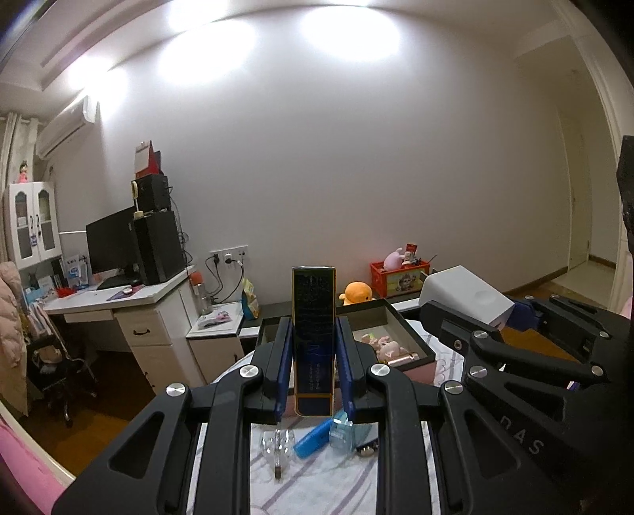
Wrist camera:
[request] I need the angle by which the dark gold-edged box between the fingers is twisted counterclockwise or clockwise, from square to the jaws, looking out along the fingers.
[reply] CCW by 1 degree
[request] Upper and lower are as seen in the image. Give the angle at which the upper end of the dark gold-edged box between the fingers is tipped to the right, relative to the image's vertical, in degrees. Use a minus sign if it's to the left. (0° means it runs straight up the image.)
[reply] 0
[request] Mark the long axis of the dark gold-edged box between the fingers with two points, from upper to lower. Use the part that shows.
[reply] (x=314, y=266) and (x=315, y=416)
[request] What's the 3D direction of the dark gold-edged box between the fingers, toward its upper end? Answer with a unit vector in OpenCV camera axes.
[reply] (-0.01, -1.00, -0.03)
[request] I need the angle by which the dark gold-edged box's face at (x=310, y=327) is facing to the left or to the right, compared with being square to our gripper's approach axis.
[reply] left by 2 degrees
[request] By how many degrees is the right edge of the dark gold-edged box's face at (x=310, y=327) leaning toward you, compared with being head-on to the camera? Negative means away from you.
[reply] 1
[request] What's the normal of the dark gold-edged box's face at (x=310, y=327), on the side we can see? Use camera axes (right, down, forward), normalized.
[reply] (0.01, 0.04, -1.00)
